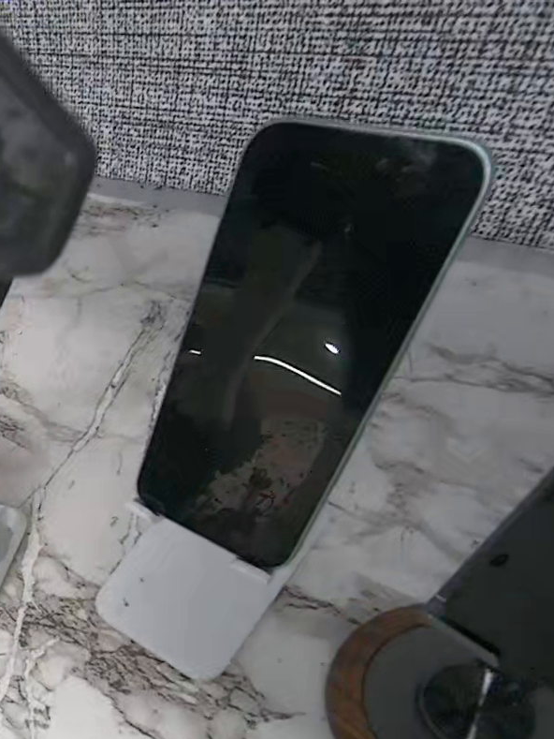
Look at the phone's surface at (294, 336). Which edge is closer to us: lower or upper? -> the upper edge
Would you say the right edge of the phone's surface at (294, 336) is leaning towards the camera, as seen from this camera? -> yes
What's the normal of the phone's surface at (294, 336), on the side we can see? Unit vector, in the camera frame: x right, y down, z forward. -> x=-0.34, y=0.18, z=-0.92
